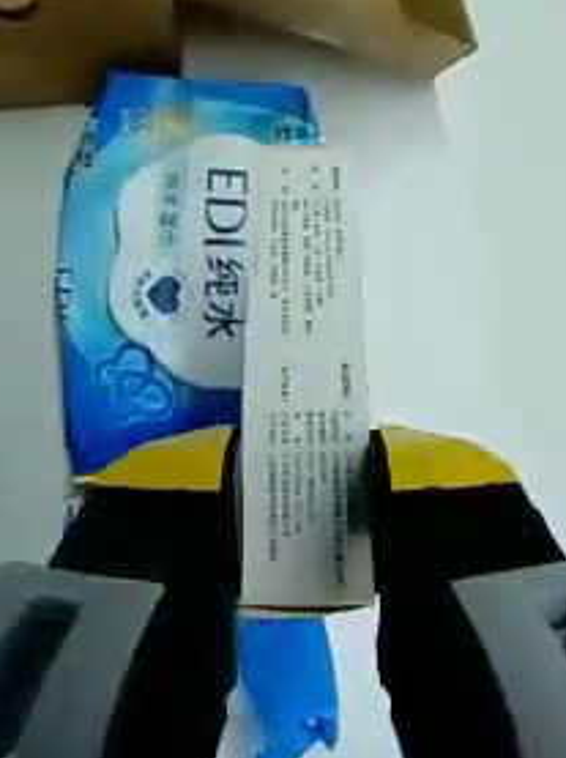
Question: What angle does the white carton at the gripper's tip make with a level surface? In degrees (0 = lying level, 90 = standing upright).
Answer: 15 deg

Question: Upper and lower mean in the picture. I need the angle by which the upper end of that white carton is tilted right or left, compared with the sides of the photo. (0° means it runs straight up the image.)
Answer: Right by 1 deg

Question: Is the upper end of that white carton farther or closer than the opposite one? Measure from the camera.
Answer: Farther

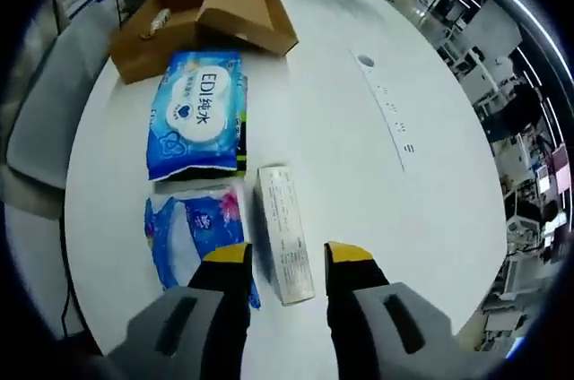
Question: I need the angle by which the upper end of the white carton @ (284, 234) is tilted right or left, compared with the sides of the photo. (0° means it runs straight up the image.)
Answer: Left by 12 deg

